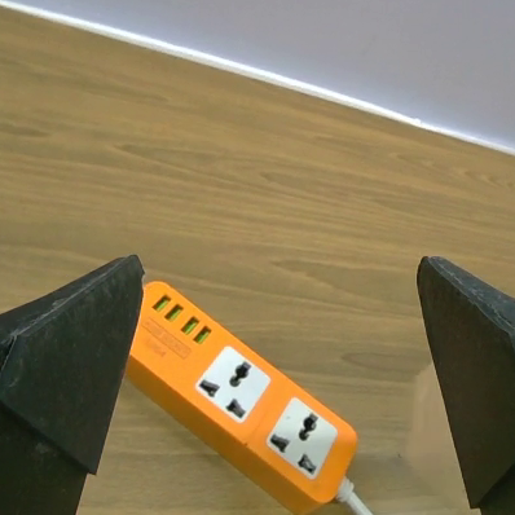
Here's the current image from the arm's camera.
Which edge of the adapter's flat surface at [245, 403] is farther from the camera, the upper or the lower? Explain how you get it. Normal (right, down, forward): [0.31, -0.54, -0.78]
Result: upper
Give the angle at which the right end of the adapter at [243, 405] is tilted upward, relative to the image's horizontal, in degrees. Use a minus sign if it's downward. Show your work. Ends: right [371, 511]; left [125, 307]
Result: -40
